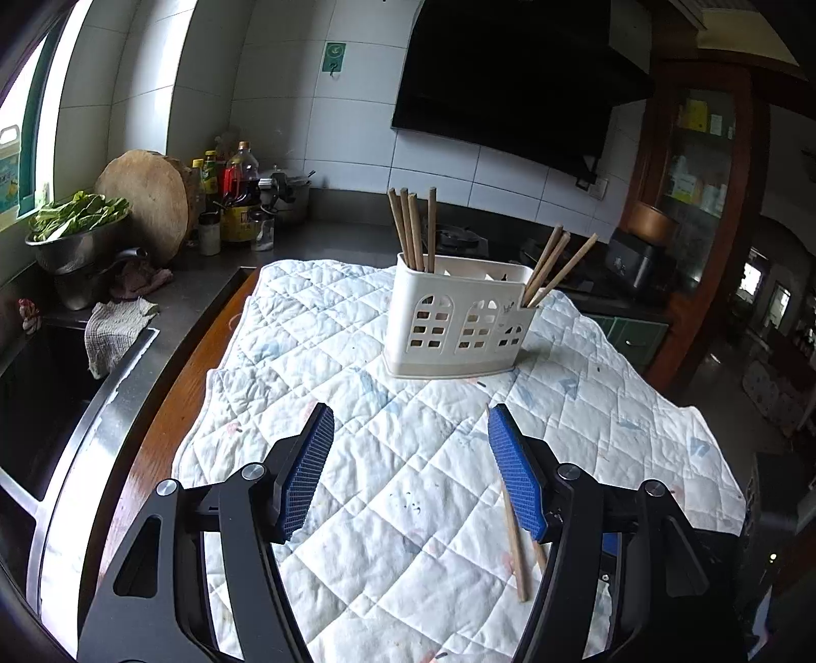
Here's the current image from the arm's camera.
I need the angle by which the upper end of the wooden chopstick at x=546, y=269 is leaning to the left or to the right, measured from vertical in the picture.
To the right by 32°
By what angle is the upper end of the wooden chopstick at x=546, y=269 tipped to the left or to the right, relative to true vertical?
To the right by 11°
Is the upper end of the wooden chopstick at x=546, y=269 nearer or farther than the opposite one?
Nearer
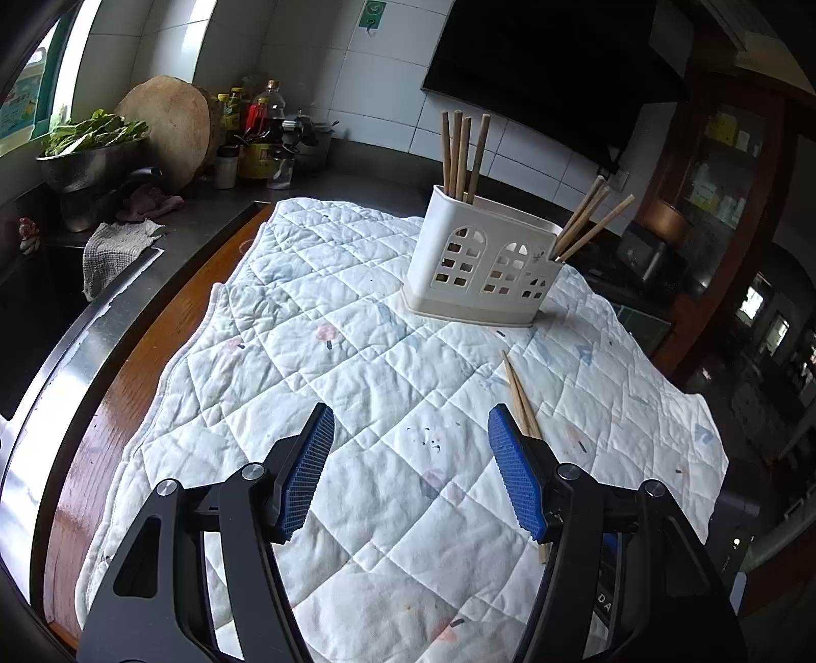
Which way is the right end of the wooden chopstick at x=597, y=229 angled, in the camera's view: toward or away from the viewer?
Toward the viewer
